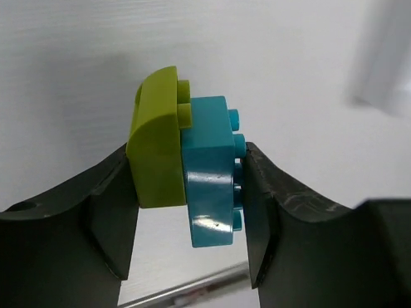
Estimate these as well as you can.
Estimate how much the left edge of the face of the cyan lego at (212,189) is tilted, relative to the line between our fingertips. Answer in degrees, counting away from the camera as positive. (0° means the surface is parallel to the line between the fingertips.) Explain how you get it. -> Normal (right, down, forward): x=0.10, y=0.64, z=-0.76
Line between the fingertips: x=1.00, y=0.00, z=0.00
Result: -6
